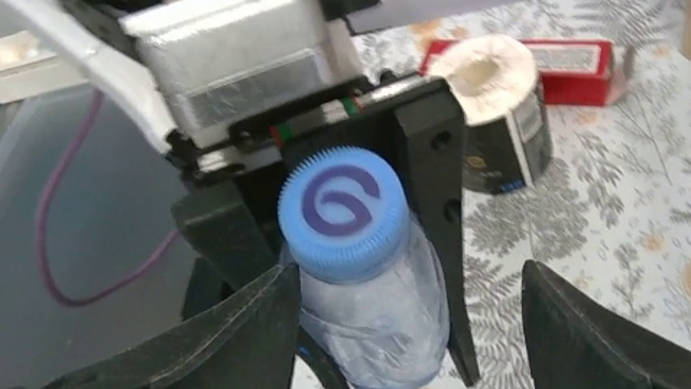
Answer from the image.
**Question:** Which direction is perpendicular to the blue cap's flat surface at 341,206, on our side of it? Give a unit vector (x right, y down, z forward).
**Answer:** (-0.17, -0.35, -0.92)

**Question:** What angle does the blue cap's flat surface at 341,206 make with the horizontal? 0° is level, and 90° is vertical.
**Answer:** 20°.

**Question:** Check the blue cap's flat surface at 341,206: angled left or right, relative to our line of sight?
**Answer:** Left.

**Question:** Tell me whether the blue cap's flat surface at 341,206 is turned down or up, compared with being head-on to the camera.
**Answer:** Up.

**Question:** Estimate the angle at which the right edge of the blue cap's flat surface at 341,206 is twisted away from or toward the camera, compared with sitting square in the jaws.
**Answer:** Toward the camera by 3°.

